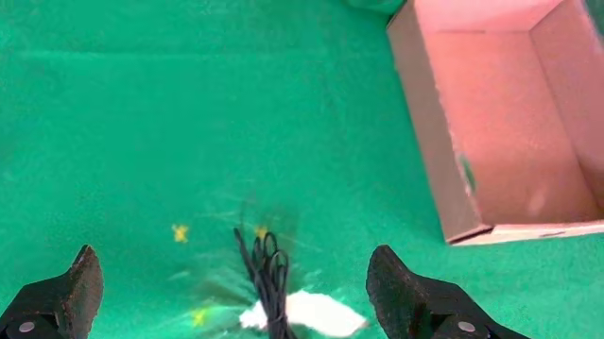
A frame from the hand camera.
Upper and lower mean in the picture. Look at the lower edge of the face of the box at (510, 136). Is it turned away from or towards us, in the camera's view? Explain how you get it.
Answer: Normal (right, down, forward): x=0.34, y=-0.41, z=-0.84
Result: towards us
